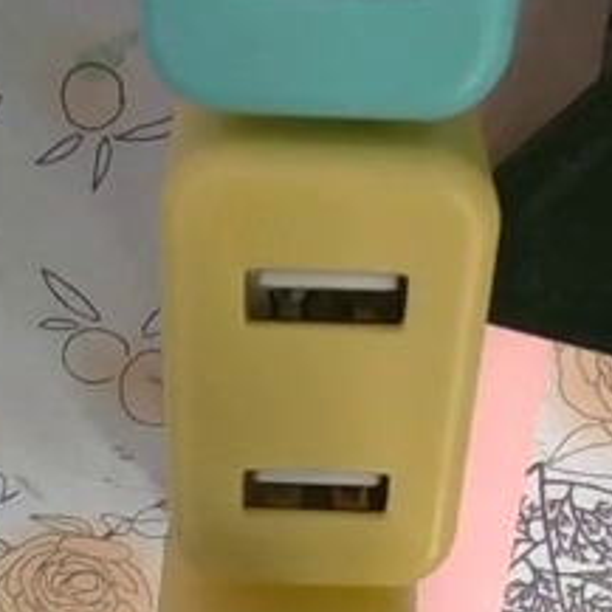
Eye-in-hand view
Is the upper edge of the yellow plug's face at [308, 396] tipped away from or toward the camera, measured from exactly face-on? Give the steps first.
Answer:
Normal (right, down, forward): [-0.03, 0.45, -0.89]
Result: Toward
